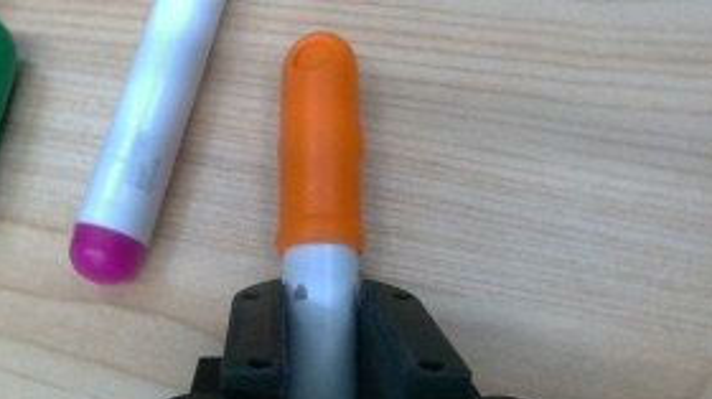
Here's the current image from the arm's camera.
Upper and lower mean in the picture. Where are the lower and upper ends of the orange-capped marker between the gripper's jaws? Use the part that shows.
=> (318,250) and (324,31)
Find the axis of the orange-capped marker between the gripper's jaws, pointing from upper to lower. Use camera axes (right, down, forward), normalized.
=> x=0.00, y=0.93, z=-0.37
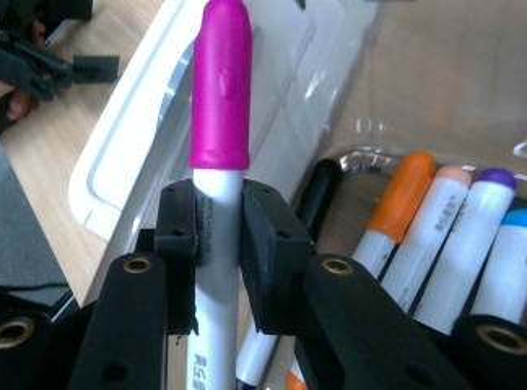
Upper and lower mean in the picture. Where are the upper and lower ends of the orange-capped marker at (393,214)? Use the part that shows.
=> (425,152) and (363,271)
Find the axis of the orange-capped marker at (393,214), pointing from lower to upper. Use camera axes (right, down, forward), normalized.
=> x=0.46, y=-0.88, z=0.15
